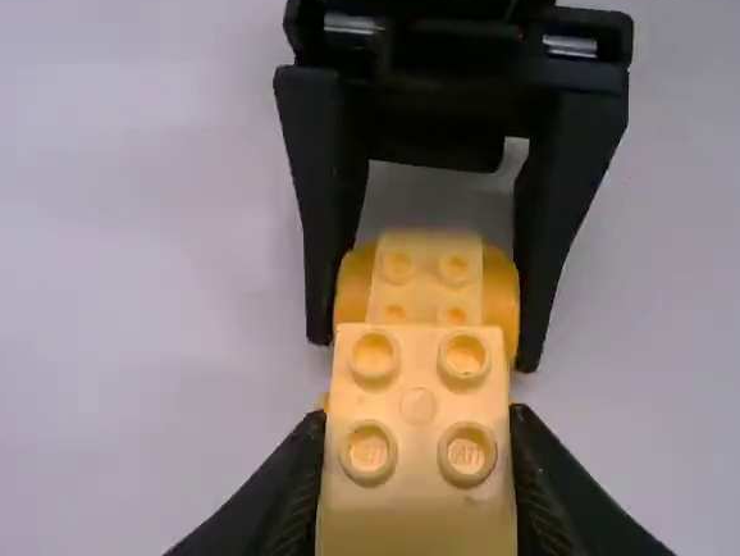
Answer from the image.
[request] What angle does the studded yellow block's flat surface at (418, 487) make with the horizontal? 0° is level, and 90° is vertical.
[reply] 5 degrees.
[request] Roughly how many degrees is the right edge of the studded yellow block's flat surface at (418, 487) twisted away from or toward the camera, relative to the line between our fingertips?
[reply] 0 degrees.
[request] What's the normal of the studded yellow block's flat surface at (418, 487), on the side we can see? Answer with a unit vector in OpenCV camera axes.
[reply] (-0.09, -0.42, -0.90)
